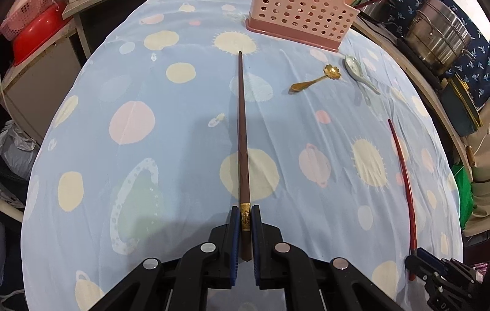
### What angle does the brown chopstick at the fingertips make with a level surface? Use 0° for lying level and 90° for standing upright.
4 degrees

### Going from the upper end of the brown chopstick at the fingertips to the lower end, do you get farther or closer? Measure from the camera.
closer

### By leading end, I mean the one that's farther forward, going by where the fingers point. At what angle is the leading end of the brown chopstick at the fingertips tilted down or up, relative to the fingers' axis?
up by 45 degrees

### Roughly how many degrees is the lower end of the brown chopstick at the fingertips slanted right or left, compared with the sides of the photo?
right by 2 degrees

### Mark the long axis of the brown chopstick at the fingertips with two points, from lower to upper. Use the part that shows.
column 247, row 261 and column 239, row 51

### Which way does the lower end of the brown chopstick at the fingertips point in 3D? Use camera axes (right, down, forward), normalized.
[0.04, 0.85, -0.52]

